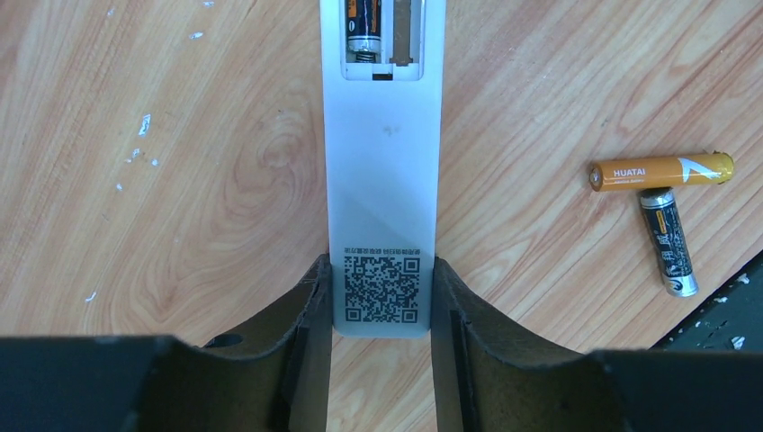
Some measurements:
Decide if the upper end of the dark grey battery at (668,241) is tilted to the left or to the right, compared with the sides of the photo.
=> Left.
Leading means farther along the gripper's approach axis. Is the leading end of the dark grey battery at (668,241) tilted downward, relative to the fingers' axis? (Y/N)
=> N
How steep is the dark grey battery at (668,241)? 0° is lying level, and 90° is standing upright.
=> 1°.
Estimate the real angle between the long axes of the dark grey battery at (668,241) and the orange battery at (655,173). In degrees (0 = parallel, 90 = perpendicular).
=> 71°.
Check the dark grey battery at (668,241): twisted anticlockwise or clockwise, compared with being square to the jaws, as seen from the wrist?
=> Anticlockwise.
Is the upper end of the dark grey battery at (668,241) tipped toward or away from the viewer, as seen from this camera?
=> Toward.
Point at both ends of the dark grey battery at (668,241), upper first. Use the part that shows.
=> (654,188) and (683,297)
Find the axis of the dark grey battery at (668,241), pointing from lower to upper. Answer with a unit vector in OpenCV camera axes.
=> [-0.42, -0.88, -0.22]
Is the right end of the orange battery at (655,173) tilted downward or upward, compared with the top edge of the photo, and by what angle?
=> Up by 5°.
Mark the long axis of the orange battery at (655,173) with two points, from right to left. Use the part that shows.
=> (733,166) and (589,178)
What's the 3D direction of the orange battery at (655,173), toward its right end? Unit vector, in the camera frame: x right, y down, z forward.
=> [0.99, -0.08, -0.09]
